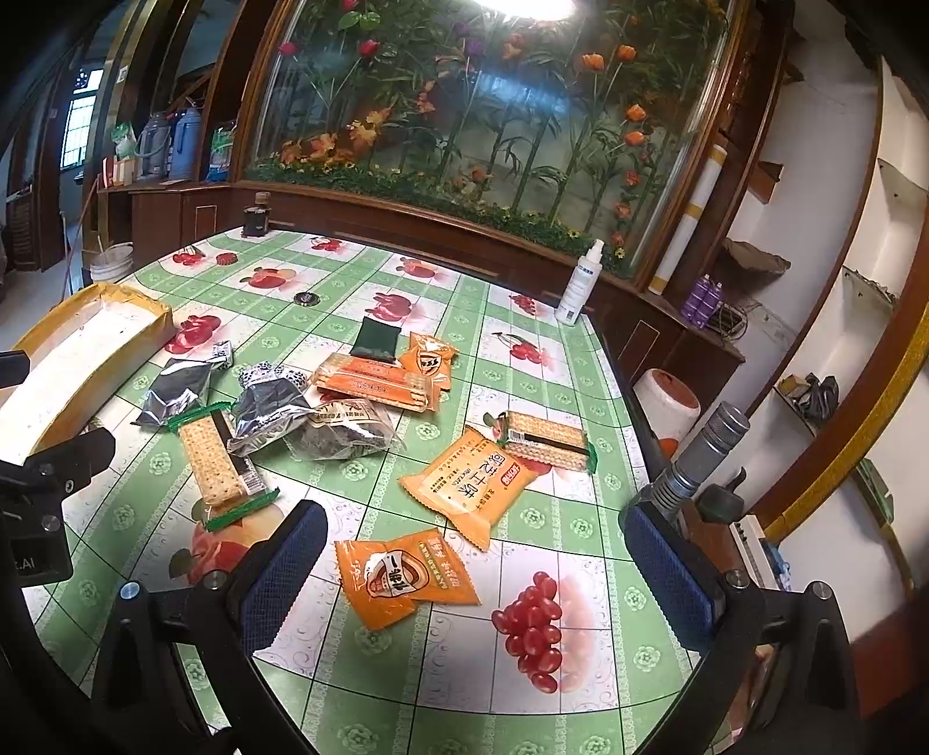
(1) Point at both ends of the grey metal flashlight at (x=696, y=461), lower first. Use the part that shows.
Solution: (x=650, y=511) and (x=738, y=408)
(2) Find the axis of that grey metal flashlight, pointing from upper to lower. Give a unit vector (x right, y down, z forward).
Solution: (-0.32, 0.80, 0.51)
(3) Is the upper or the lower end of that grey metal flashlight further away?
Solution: Lower.
